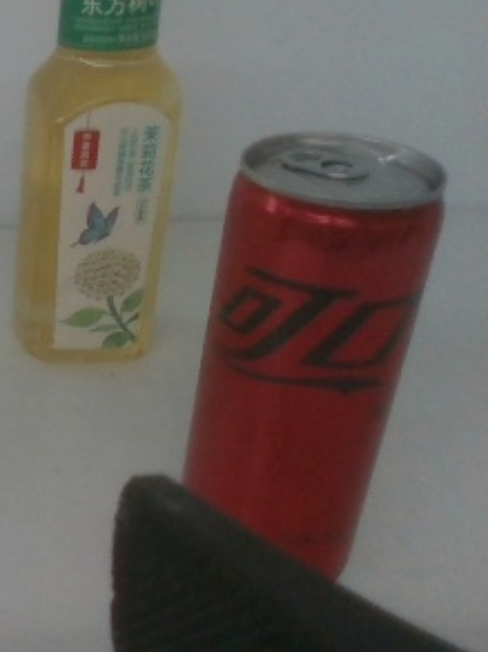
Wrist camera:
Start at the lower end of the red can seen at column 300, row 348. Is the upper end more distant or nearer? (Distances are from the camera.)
Nearer

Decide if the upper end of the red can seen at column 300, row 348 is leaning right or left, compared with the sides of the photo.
Right

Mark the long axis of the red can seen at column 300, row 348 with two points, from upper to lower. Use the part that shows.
column 344, row 135 and column 256, row 557

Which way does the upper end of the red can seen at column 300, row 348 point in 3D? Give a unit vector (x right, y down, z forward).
x=0.14, y=-0.86, z=-0.48

